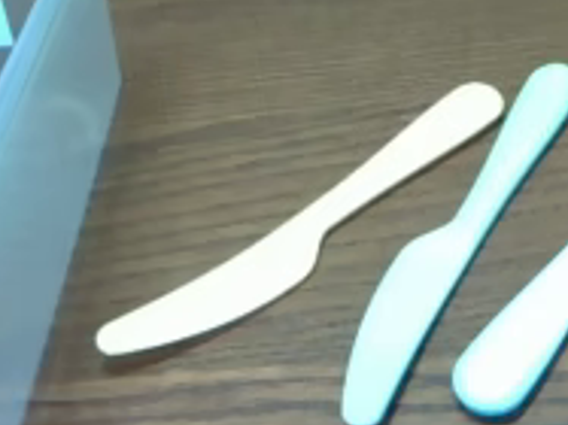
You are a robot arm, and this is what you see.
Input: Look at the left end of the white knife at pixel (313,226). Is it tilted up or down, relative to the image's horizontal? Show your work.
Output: Ends: left (114,376); right (494,88)
Result: Down
